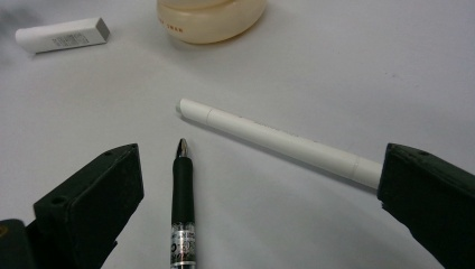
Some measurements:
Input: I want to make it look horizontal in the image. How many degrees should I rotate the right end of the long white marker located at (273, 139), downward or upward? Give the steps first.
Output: Ends: right (381, 177); left (178, 104)
Result: Turn it up by 20°
